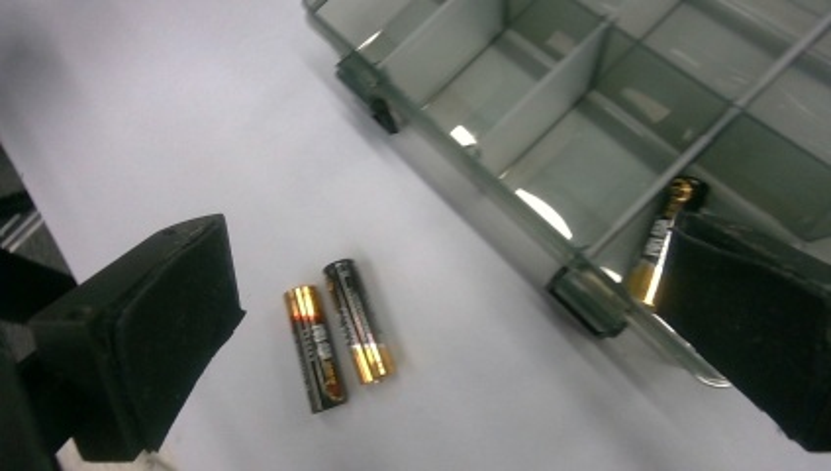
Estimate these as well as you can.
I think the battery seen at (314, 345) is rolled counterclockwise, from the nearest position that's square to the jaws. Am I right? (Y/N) Y
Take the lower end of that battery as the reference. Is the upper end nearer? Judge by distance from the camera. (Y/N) N
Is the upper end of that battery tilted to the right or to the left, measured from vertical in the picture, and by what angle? 13° to the left
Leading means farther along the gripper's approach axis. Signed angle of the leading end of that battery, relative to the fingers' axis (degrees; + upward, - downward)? 52
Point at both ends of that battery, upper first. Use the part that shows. (300, 286) and (328, 408)
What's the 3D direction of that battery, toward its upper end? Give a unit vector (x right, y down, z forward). (-0.30, -0.89, 0.33)
